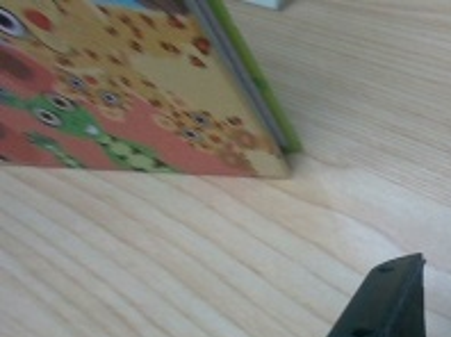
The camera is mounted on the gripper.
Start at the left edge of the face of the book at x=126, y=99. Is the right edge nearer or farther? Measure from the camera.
Nearer.
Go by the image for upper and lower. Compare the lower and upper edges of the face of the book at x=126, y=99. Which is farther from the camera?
Lower.
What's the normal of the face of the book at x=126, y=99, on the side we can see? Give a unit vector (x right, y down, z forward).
x=-0.37, y=0.74, z=-0.57
